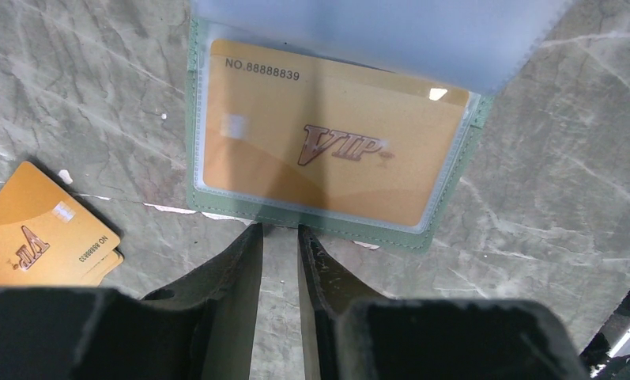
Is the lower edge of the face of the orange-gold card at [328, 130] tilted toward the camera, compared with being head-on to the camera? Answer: No.
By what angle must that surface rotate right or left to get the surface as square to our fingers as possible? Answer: Turn it 6° right.
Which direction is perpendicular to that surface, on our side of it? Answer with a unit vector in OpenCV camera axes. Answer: (-0.04, 0.45, -0.89)
